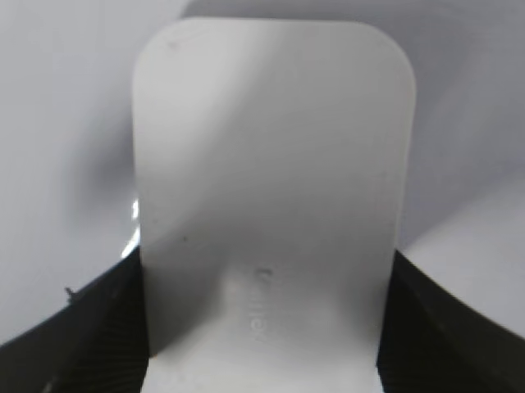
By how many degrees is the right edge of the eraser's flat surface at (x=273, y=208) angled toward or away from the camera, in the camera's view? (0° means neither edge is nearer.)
Toward by 1°
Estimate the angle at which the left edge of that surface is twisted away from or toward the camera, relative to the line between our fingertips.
Away by 4°
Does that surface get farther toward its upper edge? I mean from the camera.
No
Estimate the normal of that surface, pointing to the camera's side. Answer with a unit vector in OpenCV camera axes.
x=-0.04, y=0.28, z=-0.96
